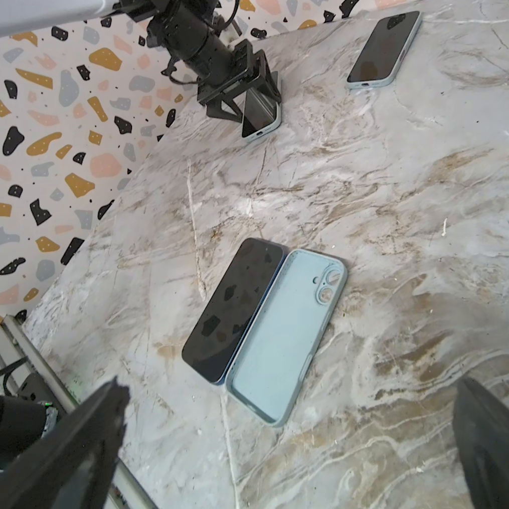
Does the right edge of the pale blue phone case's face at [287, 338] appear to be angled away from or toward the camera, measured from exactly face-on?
toward

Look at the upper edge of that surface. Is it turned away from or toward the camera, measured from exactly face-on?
away

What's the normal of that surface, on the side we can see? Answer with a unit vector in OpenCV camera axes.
[-0.54, -0.49, -0.68]

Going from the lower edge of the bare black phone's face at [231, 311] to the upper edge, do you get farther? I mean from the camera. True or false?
true

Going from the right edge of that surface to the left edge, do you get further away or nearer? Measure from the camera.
further away

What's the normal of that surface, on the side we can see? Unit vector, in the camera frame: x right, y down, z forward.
[-0.55, -0.48, -0.69]

